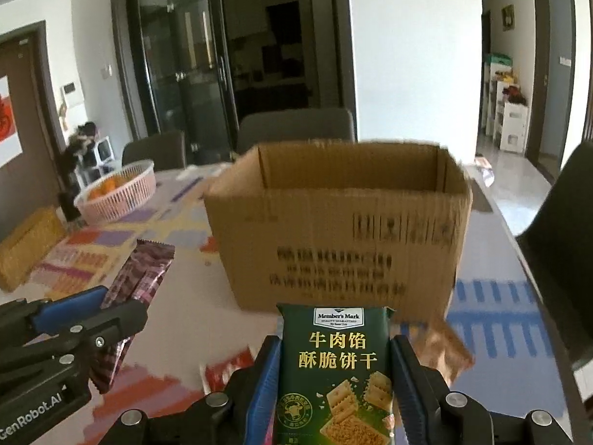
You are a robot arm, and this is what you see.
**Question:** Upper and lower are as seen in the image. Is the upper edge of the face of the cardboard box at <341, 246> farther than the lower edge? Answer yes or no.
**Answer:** no

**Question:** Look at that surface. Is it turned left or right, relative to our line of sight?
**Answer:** left

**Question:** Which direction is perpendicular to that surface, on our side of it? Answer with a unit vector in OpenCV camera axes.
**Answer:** (-0.27, 0.53, -0.80)

